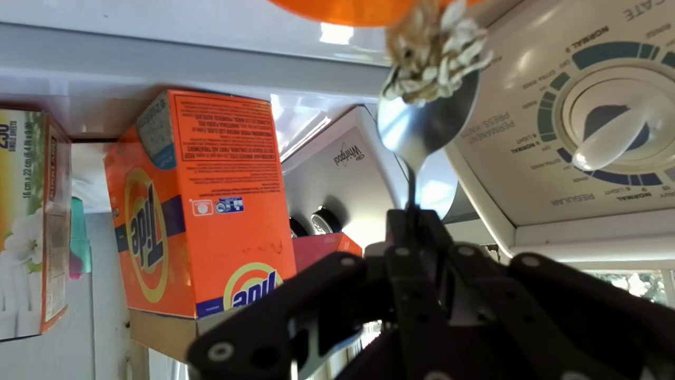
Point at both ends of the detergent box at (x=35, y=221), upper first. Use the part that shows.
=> (x=35, y=111) and (x=35, y=335)
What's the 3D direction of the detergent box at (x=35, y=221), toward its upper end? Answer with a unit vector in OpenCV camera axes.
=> x=-0.08, y=-0.99, z=0.11
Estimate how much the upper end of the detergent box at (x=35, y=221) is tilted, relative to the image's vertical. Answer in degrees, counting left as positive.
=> 0
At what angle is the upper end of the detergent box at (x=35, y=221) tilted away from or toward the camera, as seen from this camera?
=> 5 degrees away
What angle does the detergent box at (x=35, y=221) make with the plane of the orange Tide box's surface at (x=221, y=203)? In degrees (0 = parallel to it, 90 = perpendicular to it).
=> 2 degrees
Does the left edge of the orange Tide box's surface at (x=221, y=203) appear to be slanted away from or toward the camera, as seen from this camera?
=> Toward
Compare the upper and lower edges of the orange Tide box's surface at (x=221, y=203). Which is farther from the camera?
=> Upper
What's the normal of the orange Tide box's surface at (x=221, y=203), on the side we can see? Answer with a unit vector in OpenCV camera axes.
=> x=0.67, y=-0.17, z=-0.73
